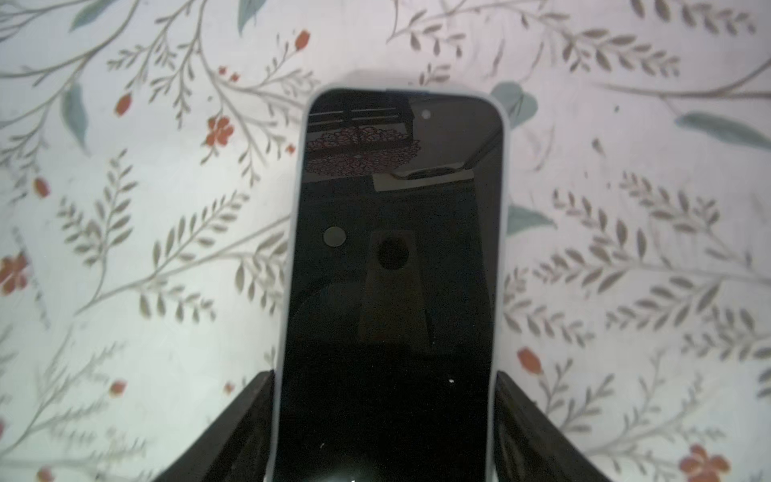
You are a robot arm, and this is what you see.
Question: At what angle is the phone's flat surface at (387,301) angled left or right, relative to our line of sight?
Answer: 2 deg left

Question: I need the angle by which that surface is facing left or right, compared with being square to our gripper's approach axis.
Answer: 3 deg left

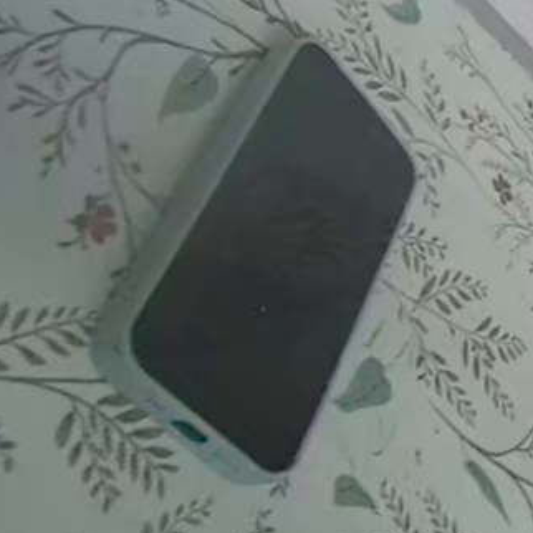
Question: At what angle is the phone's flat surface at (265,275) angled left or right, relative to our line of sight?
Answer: 53 deg right

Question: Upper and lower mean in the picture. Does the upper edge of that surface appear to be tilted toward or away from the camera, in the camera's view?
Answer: away

